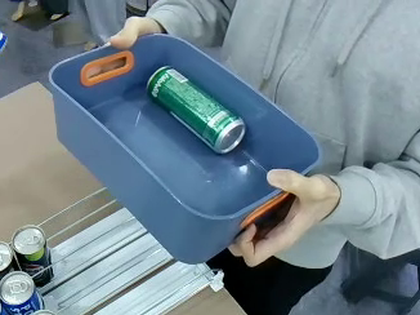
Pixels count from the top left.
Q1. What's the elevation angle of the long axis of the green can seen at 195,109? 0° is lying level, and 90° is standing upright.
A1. 0°

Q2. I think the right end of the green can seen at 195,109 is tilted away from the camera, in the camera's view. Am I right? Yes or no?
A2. no

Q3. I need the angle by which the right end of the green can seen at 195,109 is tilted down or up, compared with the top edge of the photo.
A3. 38° down

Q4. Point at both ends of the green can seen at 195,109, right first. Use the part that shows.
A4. 239,144 and 151,76

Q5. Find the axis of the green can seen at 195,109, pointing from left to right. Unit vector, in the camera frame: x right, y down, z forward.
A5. x=0.69, y=0.60, z=-0.41

